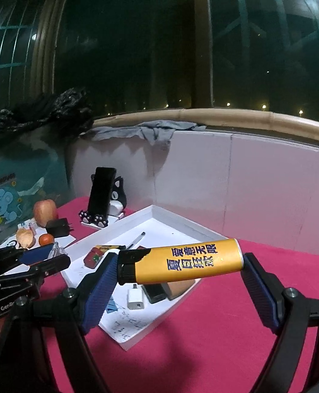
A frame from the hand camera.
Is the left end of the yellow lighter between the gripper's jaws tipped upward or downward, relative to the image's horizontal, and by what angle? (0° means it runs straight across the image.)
8° downward
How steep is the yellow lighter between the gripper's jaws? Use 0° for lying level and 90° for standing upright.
2°
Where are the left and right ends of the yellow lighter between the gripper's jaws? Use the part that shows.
(116, 269) and (242, 252)
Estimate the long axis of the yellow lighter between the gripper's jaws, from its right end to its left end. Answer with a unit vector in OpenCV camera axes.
x=-0.99, y=0.11, z=-0.01
